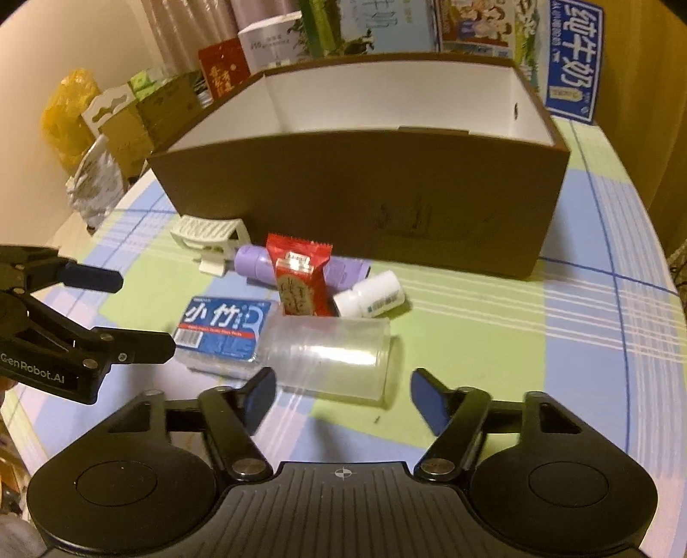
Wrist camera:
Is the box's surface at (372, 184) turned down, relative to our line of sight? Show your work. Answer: Normal (right, down, forward): (-0.29, 0.78, -0.56)
Result: Yes.
